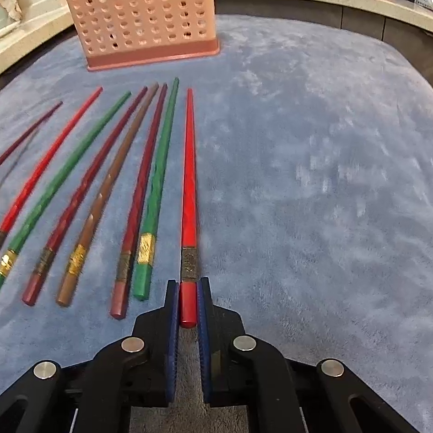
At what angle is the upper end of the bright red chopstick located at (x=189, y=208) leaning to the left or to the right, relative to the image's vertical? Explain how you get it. Ends: upper (x=190, y=89); lower (x=188, y=328)
Result: 0 degrees
